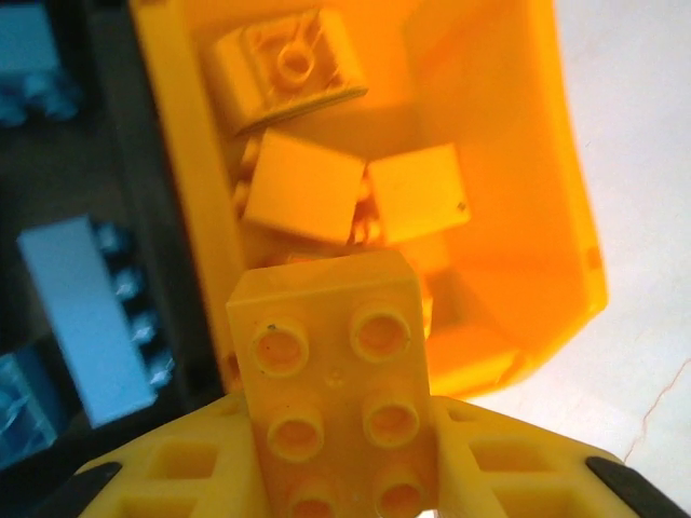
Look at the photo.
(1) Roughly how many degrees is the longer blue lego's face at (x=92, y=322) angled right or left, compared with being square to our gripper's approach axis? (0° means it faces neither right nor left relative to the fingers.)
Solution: 19 deg right
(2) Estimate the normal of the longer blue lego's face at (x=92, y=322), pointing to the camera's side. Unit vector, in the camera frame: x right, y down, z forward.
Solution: [0.29, 0.01, -0.96]
